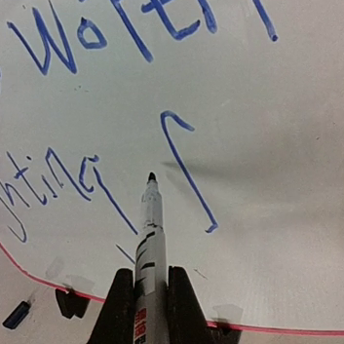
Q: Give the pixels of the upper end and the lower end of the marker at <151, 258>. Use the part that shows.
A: <153, 172> and <149, 343>
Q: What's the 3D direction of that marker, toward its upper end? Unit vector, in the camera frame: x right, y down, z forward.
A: x=-0.04, y=-0.46, z=0.89
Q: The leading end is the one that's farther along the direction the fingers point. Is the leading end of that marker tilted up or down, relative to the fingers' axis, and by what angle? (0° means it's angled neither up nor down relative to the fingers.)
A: down by 10 degrees
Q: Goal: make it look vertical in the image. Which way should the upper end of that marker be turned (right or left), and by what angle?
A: turn it left by 1 degree
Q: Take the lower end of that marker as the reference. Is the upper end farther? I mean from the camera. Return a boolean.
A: true
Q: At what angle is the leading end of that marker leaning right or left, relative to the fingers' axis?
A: right by 1 degree
